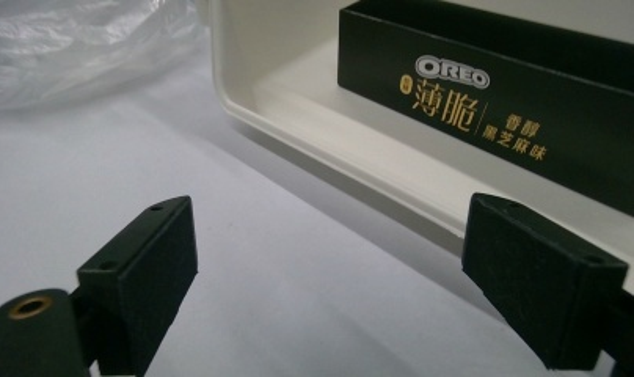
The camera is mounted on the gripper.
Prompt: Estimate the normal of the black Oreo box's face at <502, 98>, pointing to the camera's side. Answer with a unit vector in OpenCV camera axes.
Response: x=-0.67, y=0.53, z=-0.51

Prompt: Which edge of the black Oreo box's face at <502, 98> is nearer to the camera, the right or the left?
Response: The right edge.

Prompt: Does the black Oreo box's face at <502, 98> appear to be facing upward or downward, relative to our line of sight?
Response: Downward.

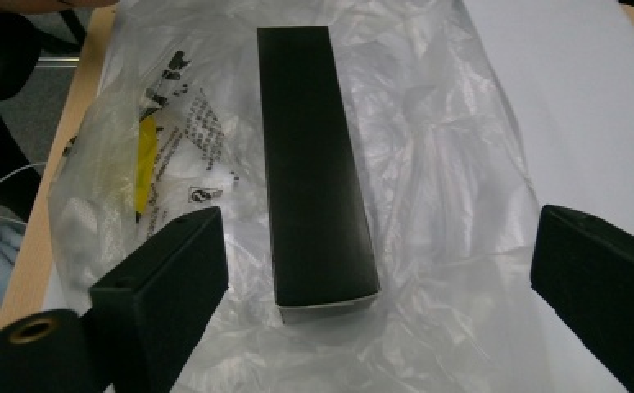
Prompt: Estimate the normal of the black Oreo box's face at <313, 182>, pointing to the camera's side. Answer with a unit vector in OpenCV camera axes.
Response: x=0.02, y=-0.46, z=-0.89

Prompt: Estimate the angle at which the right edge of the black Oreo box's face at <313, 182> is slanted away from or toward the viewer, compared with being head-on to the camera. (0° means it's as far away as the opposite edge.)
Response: Away from the viewer by 1°.

